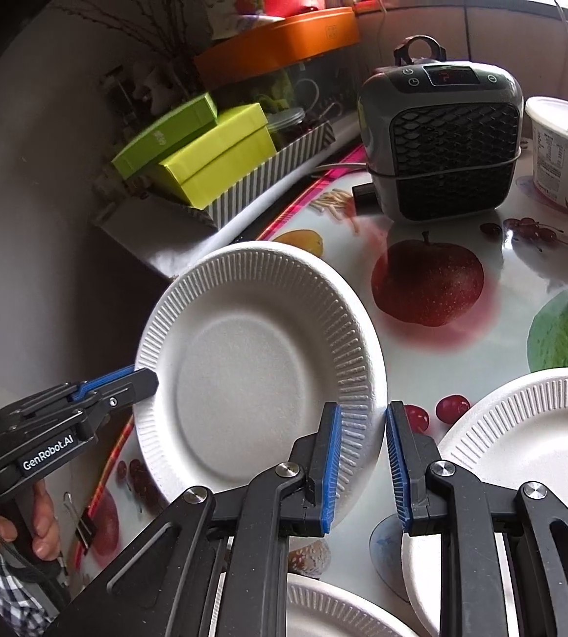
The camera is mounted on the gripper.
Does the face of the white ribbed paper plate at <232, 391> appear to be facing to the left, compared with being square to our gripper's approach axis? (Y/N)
Y

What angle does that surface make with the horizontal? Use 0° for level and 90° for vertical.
14 degrees

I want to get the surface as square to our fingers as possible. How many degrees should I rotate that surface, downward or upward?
turn it 31 degrees down

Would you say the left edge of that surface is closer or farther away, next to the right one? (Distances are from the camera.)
farther away

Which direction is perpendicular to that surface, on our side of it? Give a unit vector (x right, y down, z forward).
(-0.45, -0.32, -0.83)

